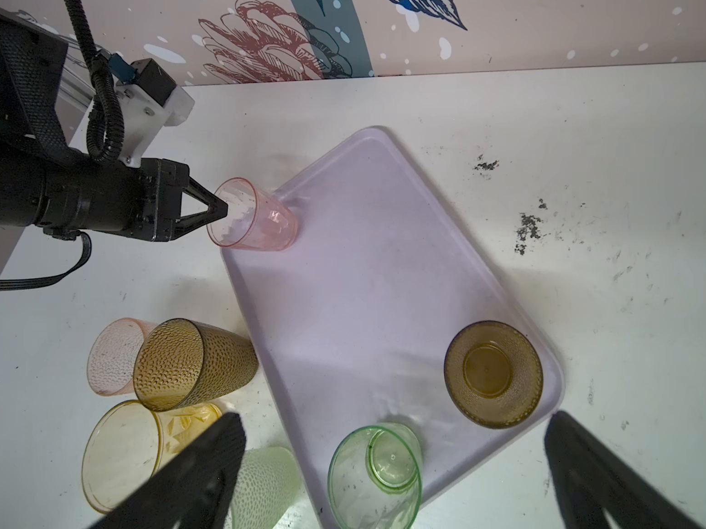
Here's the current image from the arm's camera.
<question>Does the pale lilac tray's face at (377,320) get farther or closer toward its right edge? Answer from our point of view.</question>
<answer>Closer</answer>
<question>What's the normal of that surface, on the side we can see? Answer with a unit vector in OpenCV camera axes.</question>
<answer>[-0.34, -0.28, -0.90]</answer>
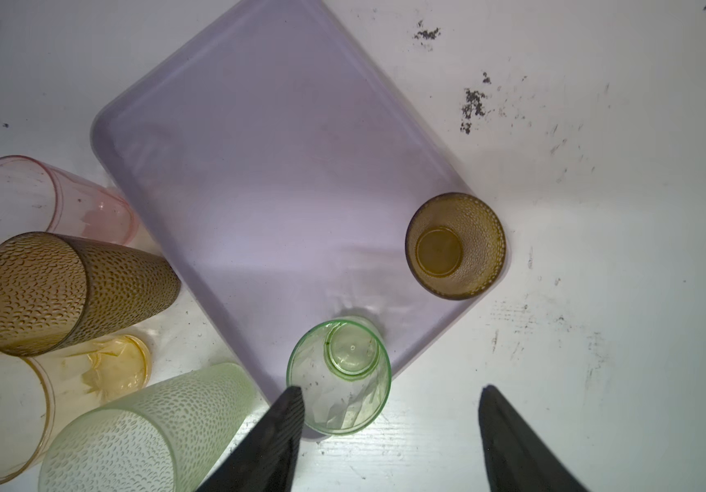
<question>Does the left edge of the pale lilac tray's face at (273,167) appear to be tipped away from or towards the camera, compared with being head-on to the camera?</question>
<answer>Away</answer>
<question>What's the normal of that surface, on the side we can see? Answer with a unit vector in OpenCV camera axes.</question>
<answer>[-0.14, -0.08, -0.99]</answer>
